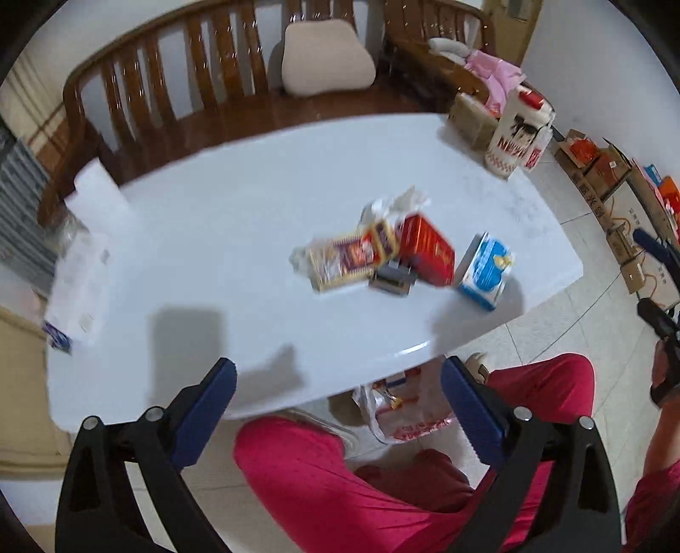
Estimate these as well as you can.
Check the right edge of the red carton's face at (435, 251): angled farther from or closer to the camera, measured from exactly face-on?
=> farther
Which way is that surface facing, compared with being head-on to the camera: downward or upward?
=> up
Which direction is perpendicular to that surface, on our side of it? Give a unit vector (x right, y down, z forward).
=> (0.60, -0.16, -0.78)
